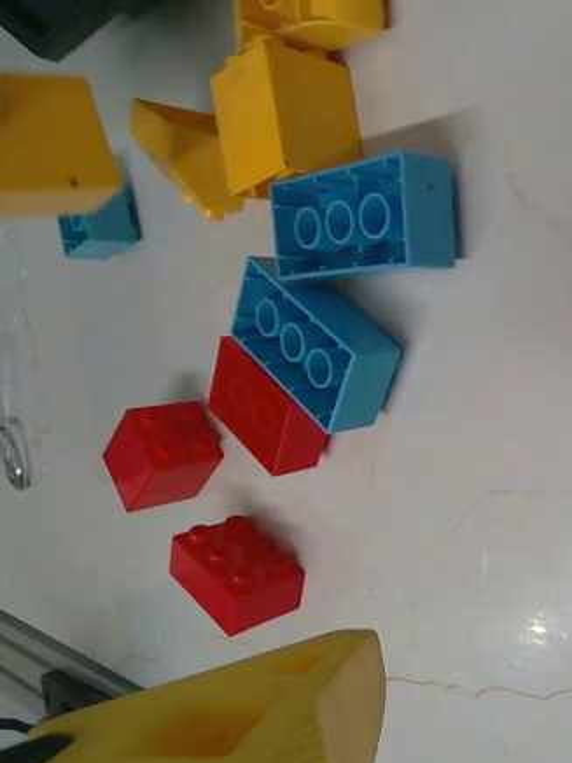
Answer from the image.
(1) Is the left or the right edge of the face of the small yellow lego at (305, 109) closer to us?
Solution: left
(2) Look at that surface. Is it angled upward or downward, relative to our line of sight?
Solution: up
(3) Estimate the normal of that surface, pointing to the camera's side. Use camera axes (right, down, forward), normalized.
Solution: [0.50, -0.09, -0.86]
